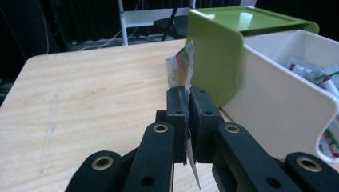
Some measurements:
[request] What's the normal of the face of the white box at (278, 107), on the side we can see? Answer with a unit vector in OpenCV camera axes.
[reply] x=-0.92, y=0.26, z=-0.29
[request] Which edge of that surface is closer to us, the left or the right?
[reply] Right.
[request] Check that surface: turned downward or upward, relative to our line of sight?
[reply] Down.
